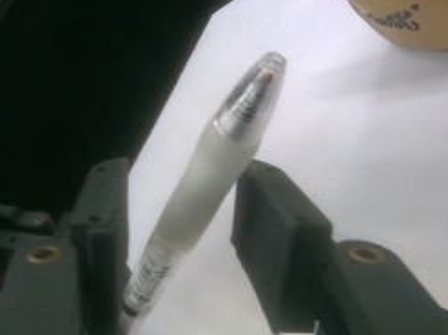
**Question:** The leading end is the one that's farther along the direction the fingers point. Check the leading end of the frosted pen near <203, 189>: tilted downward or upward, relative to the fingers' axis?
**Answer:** down

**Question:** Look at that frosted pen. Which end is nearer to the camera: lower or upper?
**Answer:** upper

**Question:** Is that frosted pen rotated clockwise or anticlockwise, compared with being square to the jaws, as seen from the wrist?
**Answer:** clockwise

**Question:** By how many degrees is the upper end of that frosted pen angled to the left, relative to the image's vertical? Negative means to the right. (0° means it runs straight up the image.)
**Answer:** -31

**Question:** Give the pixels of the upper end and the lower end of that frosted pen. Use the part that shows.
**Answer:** <282, 57> and <123, 318>

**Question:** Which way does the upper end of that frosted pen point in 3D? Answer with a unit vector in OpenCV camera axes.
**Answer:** [0.44, -0.71, -0.55]

